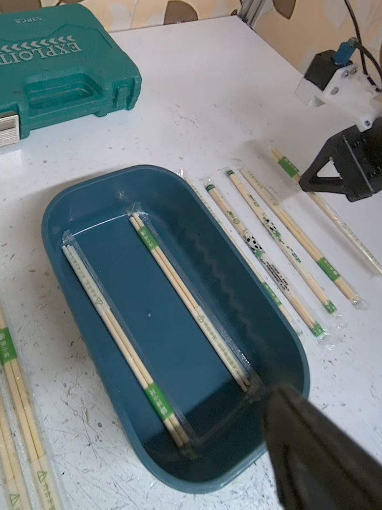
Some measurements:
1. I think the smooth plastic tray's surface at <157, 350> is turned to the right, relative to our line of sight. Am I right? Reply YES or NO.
YES
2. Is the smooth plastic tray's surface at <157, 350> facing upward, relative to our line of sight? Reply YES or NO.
YES
